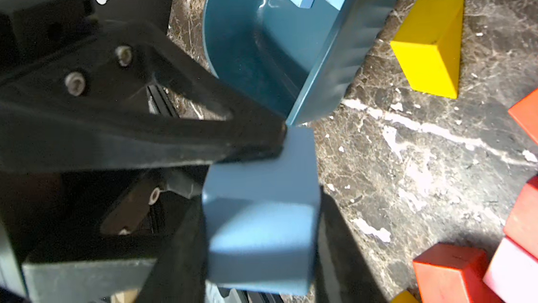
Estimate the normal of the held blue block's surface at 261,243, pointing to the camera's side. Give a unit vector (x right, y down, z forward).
(-0.02, 0.54, -0.84)
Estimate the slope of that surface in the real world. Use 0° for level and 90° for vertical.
54 degrees.
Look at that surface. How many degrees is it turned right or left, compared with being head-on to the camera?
3 degrees left.
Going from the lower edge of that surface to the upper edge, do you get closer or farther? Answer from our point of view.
Closer.
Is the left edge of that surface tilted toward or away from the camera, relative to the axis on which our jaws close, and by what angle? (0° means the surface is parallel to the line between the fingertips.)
2 degrees away from the camera.
